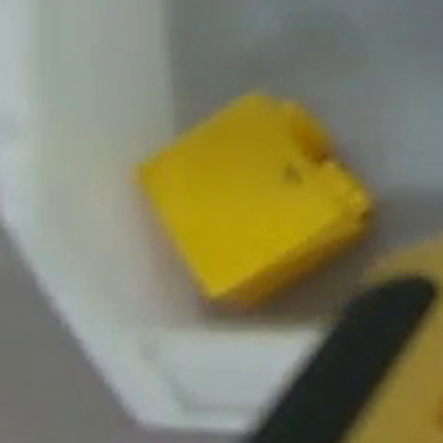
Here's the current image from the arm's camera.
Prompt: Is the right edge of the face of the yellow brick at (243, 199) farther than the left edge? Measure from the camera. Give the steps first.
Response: Normal (right, down, forward): x=-0.29, y=-0.05, z=-0.96
Result: no

